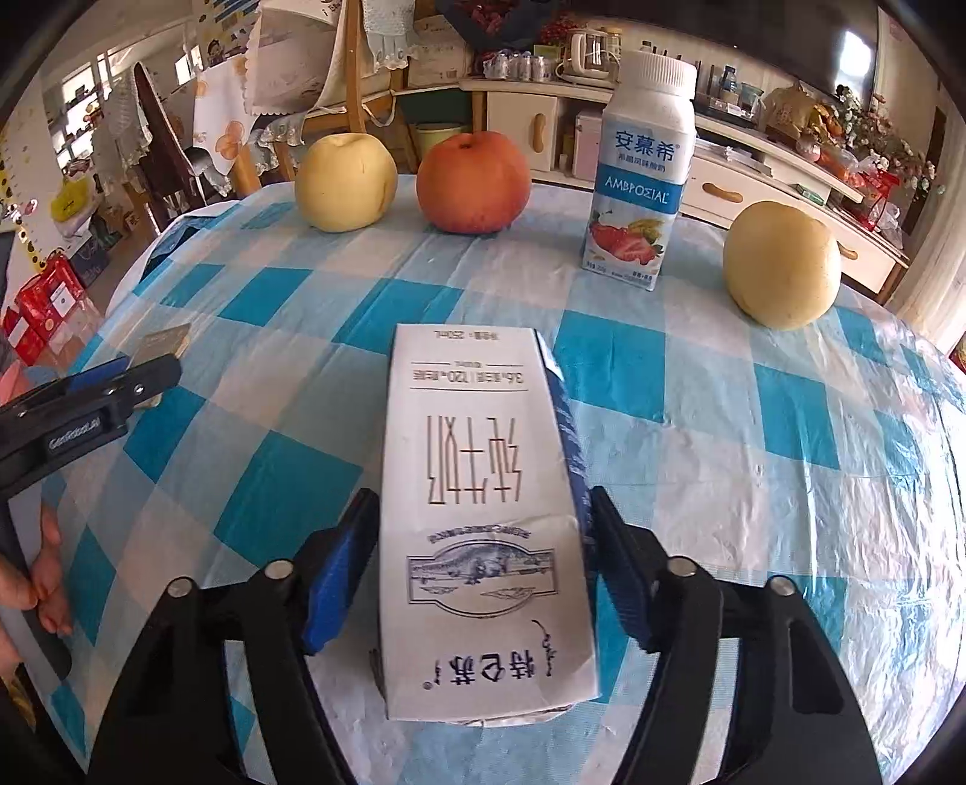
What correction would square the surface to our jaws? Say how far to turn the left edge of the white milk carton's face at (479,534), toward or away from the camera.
Turn it away from the camera by 4°
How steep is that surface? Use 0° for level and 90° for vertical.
6°
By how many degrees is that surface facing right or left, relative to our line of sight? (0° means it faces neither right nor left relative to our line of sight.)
Right by 4°
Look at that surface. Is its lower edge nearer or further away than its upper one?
Nearer
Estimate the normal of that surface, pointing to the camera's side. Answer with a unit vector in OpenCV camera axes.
x=0.07, y=-0.61, z=-0.79
